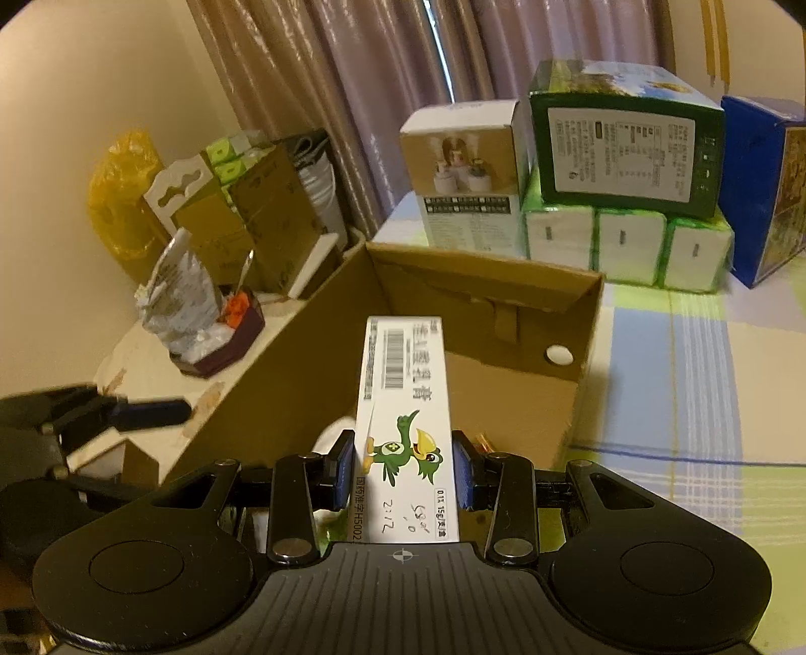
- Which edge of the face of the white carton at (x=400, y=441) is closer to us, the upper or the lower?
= lower
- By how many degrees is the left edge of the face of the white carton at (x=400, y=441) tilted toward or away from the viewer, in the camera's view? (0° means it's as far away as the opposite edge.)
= 1° away
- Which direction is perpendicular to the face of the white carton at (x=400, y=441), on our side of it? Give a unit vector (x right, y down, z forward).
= [-0.01, -0.72, -0.69]
